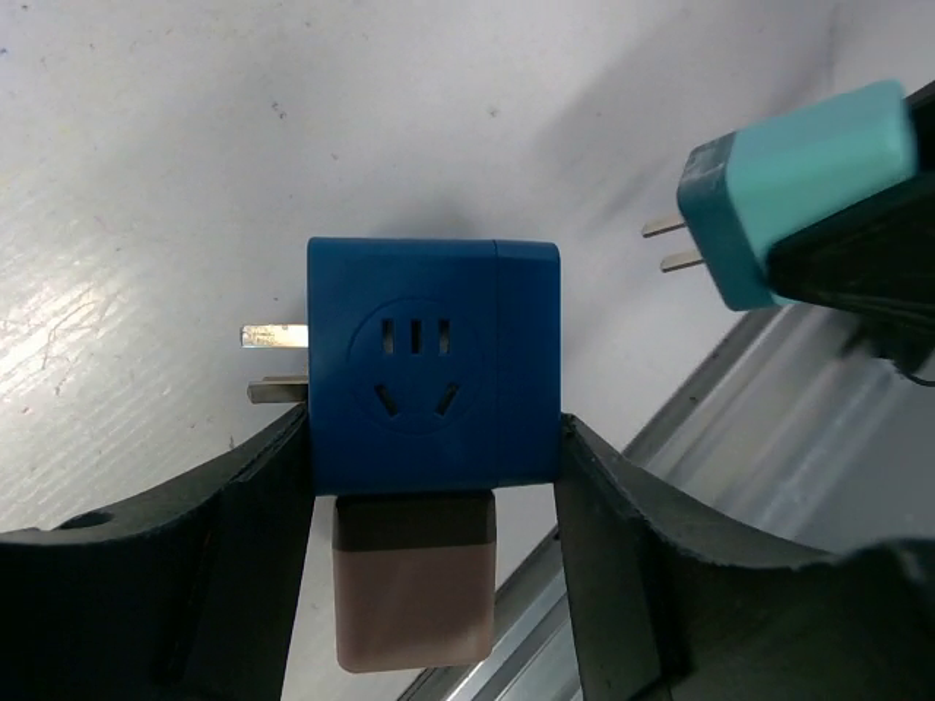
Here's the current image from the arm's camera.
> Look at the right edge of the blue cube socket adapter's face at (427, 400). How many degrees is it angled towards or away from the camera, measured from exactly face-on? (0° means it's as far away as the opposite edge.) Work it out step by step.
Normal (right, down, forward): (0.17, 0.01, -0.99)
Result: 6 degrees away.
